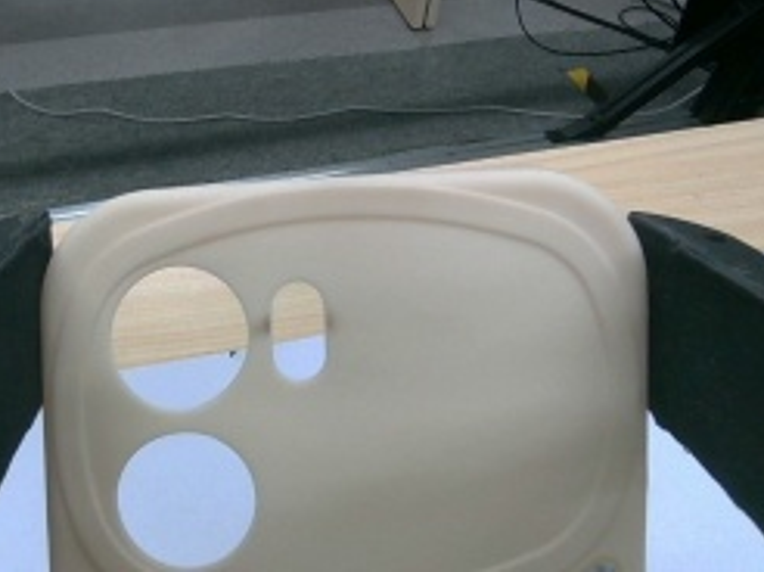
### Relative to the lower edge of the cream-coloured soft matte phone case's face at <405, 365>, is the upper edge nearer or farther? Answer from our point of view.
Nearer.

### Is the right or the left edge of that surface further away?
Right.

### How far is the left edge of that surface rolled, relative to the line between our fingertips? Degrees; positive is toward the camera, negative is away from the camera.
1

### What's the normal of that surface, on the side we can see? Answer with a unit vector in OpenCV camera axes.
x=0.16, y=0.16, z=-0.97

